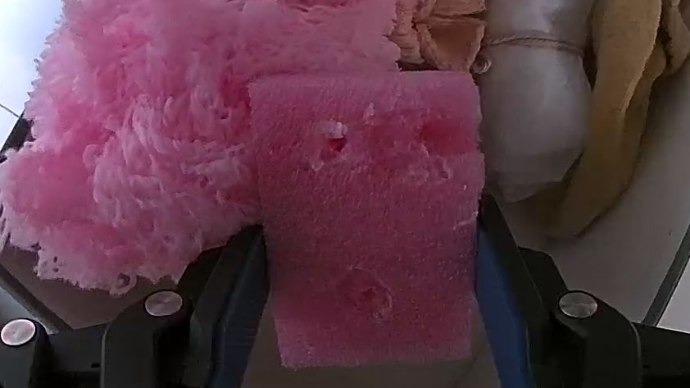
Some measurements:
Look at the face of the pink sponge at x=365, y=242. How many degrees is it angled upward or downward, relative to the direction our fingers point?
Up by 10 degrees
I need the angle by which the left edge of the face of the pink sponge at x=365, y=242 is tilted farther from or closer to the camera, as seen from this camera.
Closer by 3 degrees
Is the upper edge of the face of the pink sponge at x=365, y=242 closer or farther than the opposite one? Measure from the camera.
Closer
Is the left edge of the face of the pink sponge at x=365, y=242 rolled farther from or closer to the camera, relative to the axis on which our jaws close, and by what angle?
Closer by 2 degrees
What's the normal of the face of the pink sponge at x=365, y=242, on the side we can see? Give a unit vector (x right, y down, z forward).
x=0.00, y=0.31, z=-0.95
